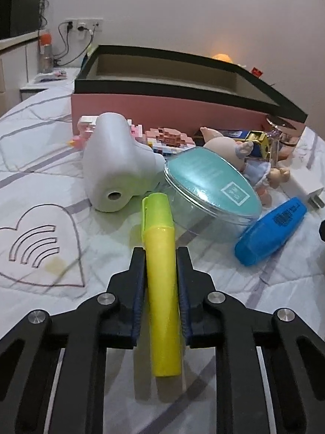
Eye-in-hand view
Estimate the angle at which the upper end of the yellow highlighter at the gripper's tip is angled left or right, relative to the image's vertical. left by 4 degrees
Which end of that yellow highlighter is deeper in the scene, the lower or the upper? the upper end
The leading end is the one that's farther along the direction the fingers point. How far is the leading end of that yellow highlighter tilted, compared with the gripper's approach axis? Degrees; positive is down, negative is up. -37
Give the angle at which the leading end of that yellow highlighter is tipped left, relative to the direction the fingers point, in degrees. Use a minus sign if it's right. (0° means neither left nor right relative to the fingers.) 4
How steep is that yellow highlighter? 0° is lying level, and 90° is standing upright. 7 degrees
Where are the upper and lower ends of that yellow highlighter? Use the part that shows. column 156, row 192 and column 169, row 377
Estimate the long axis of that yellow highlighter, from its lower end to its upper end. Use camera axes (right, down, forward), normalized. (-0.07, -0.84, 0.53)
